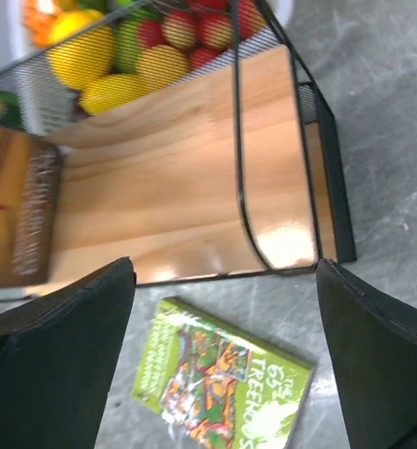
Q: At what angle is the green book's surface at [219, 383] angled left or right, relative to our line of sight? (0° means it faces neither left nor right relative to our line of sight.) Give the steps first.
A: Normal (right, down, forward): [-0.49, -0.09, -0.87]
Result: 29° left
